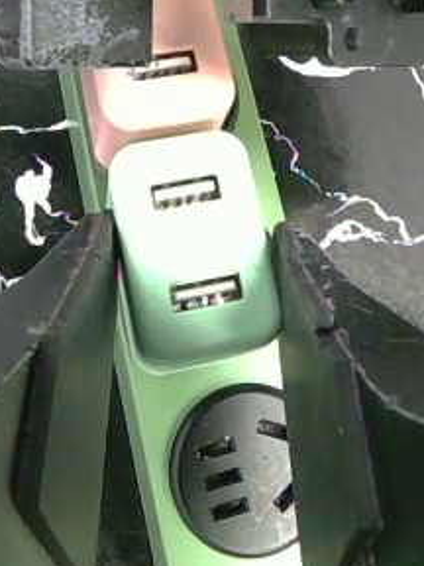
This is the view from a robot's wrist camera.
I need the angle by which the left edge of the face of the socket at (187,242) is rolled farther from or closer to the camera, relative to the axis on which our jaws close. 6° closer to the camera
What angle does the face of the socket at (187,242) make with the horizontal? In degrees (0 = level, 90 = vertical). 5°
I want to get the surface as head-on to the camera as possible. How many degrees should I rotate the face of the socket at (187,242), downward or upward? turn it 10° downward
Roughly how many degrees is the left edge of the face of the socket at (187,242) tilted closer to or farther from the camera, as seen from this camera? 4° closer to the camera
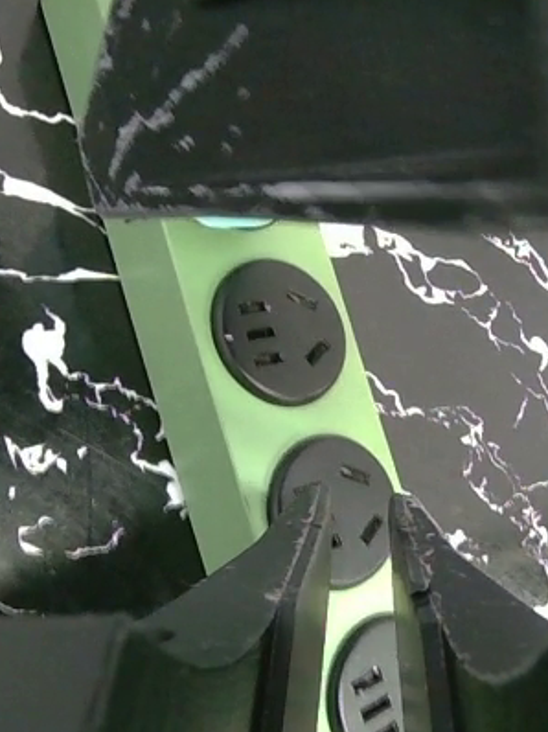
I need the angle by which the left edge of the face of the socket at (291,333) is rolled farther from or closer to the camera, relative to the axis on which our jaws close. 36° closer to the camera
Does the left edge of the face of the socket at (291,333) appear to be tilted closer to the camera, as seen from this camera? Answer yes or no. yes
